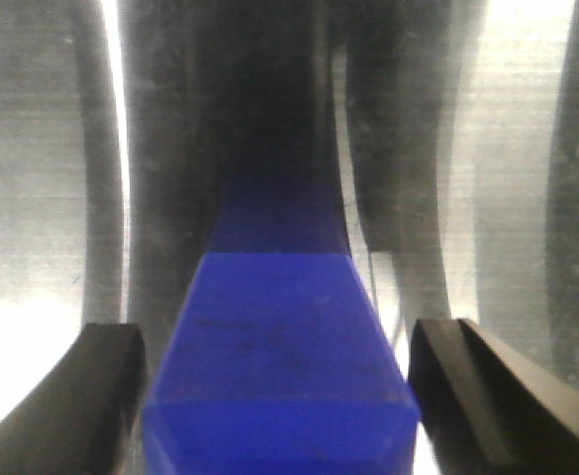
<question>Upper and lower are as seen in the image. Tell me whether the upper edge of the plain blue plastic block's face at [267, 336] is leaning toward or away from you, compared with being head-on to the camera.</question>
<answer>away</answer>
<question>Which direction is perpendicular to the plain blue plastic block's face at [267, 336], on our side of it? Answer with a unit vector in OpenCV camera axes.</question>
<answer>(0.01, -0.95, -0.32)</answer>
